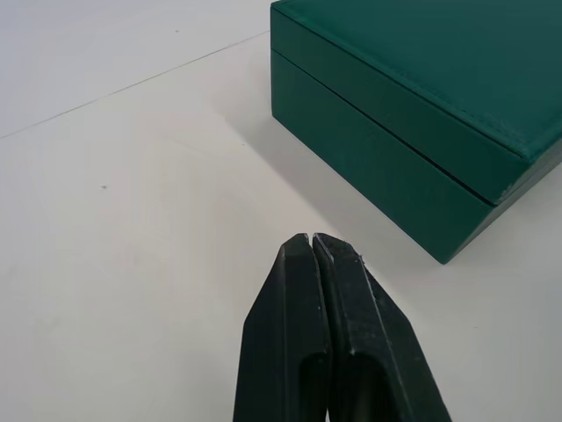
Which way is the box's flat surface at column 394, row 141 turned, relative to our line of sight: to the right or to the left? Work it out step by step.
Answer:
Normal (right, down, forward): x=-0.80, y=0.46, z=-0.39
Result: left
